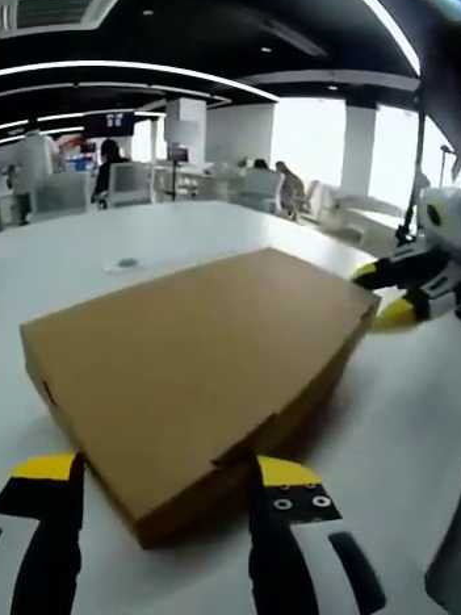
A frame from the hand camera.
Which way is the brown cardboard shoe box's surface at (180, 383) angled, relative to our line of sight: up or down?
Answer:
Up.
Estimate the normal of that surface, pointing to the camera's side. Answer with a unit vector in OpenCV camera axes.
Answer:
x=0.16, y=-0.82, z=-0.54
